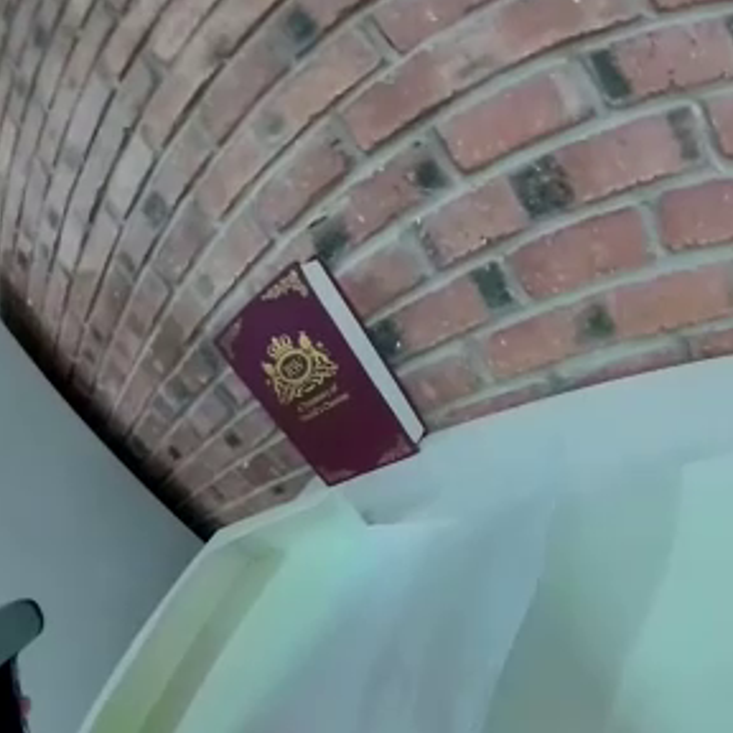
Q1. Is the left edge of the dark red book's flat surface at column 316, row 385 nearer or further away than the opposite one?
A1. further away

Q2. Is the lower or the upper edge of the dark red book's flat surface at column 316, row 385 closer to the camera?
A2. upper

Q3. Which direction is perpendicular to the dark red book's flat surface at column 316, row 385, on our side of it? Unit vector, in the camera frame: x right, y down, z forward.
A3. (-0.45, 0.38, -0.81)

